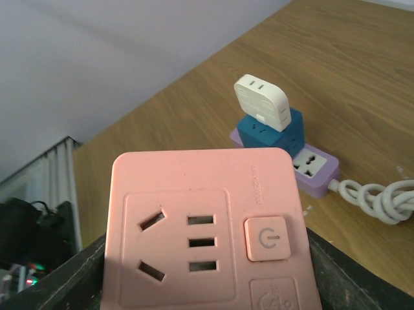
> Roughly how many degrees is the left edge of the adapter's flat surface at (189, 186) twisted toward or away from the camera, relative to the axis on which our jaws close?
5° toward.
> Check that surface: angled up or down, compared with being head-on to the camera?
Up.
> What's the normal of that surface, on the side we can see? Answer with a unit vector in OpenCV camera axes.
x=0.07, y=-0.37, z=-0.93
